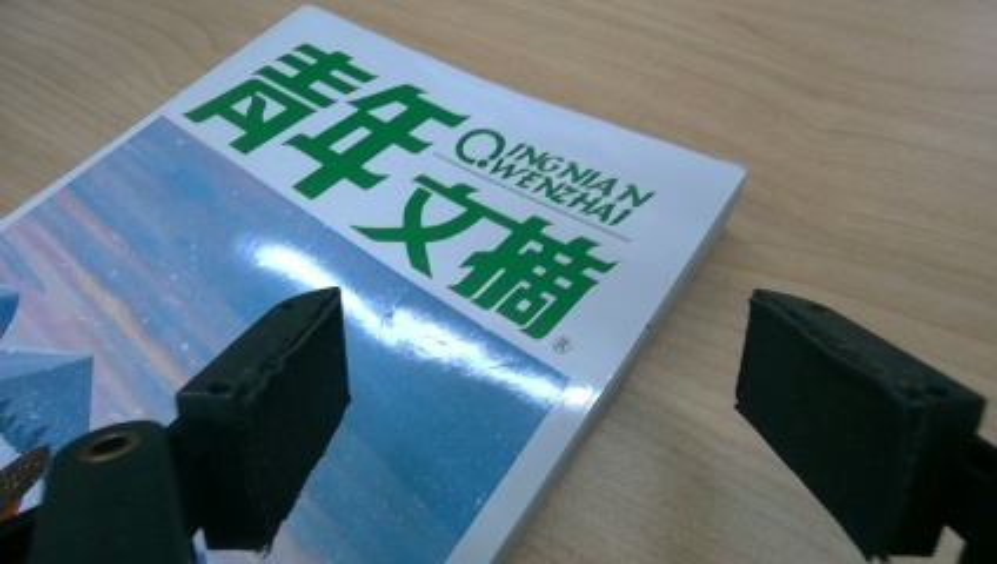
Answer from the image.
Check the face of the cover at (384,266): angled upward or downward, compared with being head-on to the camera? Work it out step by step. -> Normal (right, down, forward): x=-0.11, y=-0.50, z=-0.86
Result: Up
